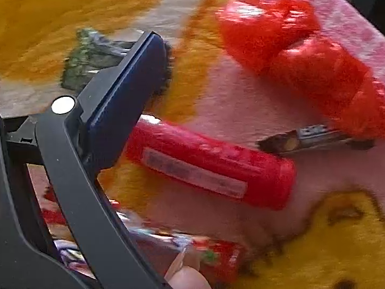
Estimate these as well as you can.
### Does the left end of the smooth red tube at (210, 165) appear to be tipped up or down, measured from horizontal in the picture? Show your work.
Ends: left (128, 134); right (294, 186)
Result: up

